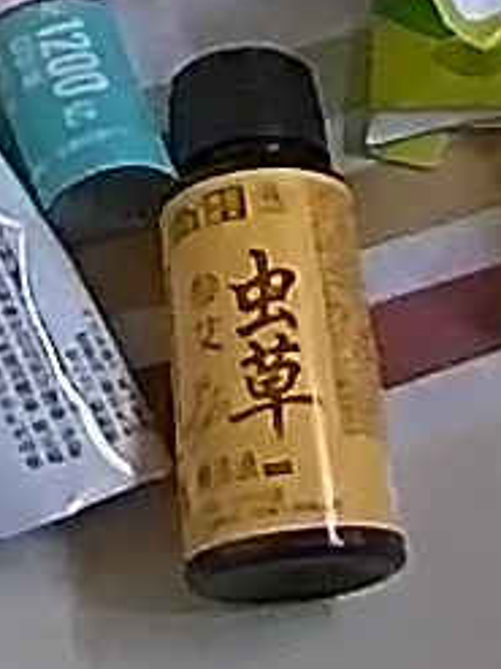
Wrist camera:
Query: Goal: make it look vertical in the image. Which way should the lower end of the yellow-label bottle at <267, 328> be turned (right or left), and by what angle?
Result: Turn it left by 7 degrees.
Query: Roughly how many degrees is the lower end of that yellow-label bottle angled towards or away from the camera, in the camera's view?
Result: Towards the camera by 26 degrees.
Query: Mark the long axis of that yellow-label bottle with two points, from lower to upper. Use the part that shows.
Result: <301, 603> and <232, 48>
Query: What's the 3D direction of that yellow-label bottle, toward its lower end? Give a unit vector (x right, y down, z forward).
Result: [0.11, 0.90, -0.43]
